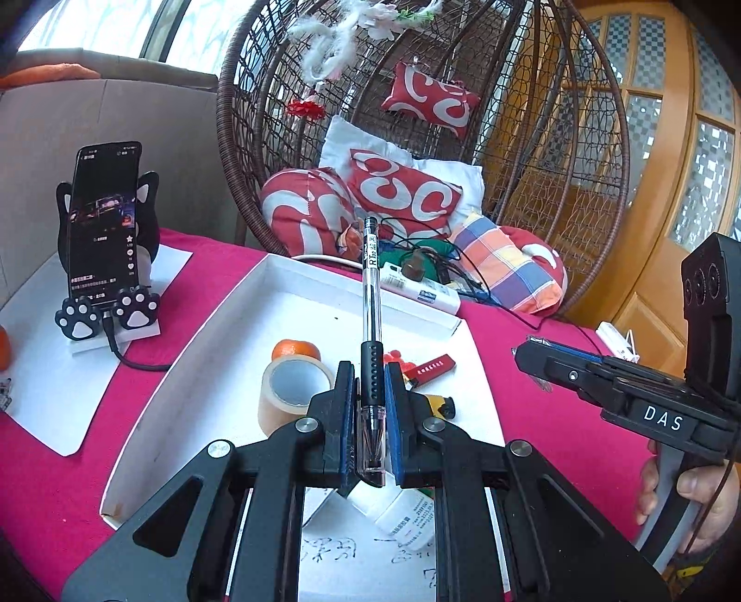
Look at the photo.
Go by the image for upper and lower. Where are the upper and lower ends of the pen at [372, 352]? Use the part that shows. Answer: [371, 217] and [372, 486]
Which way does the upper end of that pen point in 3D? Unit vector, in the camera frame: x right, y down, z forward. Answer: [0.00, -0.80, 0.60]
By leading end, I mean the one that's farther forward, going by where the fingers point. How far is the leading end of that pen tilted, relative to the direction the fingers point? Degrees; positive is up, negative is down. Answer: 38
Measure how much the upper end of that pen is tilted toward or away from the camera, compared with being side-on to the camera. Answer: Away by 34°
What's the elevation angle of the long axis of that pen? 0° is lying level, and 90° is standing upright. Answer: 19°
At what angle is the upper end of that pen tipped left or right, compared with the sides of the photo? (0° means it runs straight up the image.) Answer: 0°
